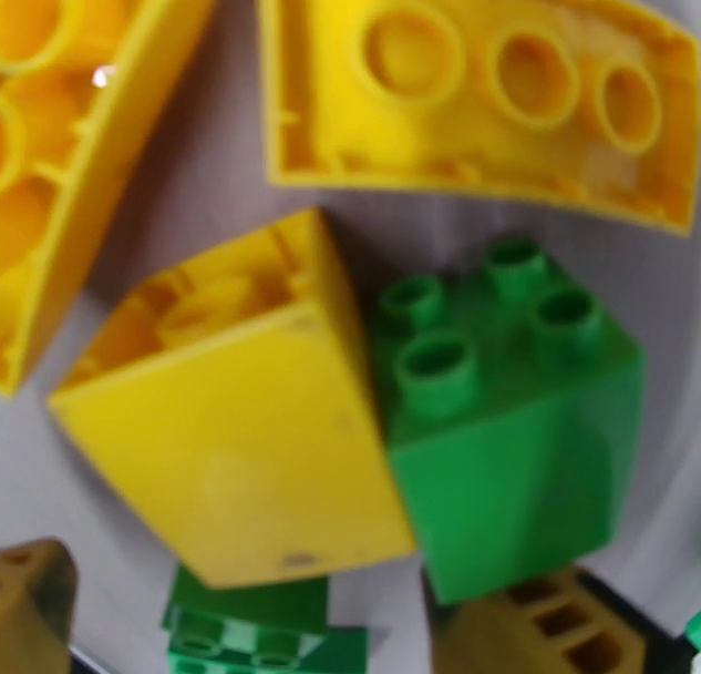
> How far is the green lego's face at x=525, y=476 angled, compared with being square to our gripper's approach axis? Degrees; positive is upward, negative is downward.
-1
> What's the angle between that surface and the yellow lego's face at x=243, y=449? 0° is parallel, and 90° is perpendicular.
2°
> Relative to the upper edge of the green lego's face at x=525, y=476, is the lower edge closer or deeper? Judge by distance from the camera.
deeper
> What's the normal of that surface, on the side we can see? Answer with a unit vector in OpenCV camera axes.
[0.05, 0.47, -0.88]
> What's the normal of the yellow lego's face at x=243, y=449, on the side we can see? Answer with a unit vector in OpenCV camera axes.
[0.07, 0.50, -0.87]
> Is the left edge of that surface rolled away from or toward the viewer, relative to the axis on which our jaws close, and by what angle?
away from the viewer by 7°
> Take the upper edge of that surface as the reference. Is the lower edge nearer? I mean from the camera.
no
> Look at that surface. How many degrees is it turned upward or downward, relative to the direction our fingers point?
downward by 3°
